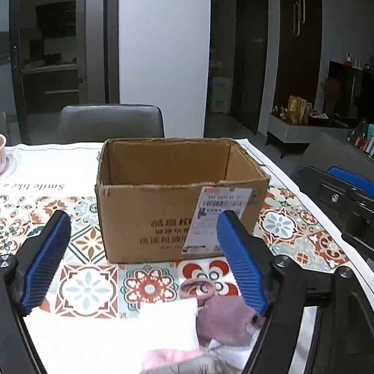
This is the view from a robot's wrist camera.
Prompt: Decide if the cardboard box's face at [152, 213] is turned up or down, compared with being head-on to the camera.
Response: Down.

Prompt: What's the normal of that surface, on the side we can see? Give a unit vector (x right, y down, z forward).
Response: x=0.21, y=0.56, z=-0.80

